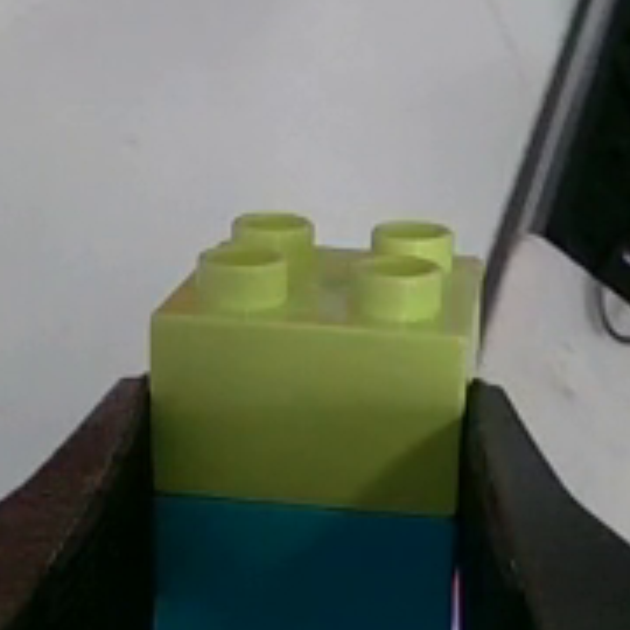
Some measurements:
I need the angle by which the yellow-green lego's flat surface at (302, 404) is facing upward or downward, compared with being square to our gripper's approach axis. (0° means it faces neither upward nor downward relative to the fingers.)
37 deg up

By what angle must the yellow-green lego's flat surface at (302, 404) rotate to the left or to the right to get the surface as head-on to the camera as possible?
Turn it 8 deg right

